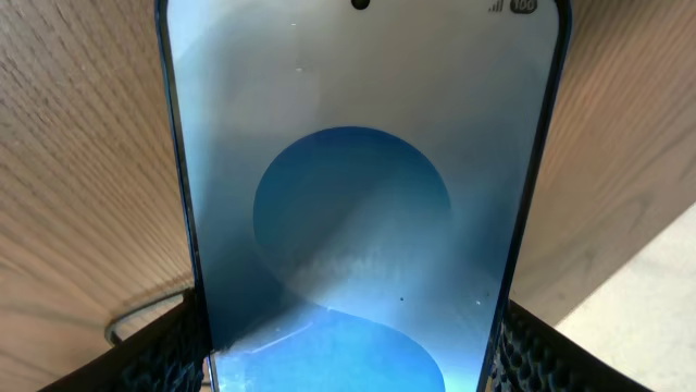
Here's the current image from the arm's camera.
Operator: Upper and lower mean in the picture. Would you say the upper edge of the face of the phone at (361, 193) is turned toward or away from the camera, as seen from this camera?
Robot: toward
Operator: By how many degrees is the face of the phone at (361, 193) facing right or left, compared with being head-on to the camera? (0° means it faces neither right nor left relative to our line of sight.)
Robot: 0°
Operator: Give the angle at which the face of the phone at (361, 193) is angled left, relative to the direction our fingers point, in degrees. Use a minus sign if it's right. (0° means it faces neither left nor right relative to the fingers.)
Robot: 1
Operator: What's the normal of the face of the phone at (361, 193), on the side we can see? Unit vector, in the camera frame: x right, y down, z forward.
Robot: (-0.03, 0.33, -0.94)
